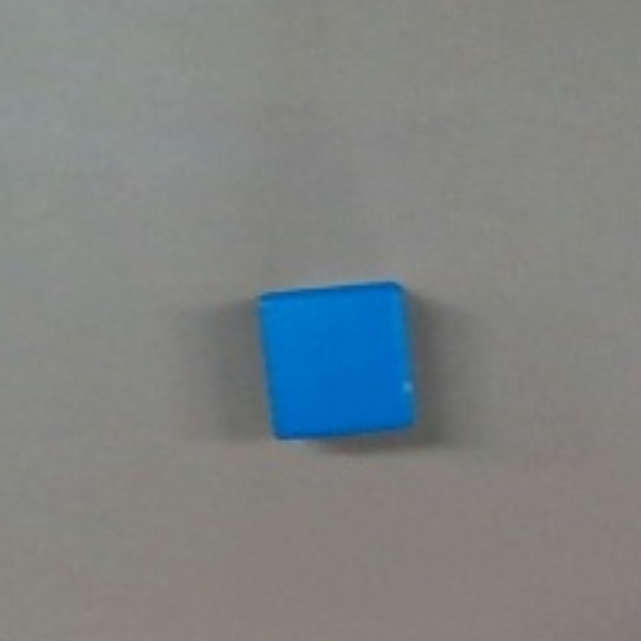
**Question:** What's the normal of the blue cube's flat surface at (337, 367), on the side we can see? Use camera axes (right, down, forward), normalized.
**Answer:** x=-0.07, y=0.00, z=-1.00

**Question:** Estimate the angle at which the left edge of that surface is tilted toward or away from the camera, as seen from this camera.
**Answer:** away by 3 deg

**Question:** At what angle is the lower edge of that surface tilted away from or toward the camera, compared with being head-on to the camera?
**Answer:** away by 2 deg

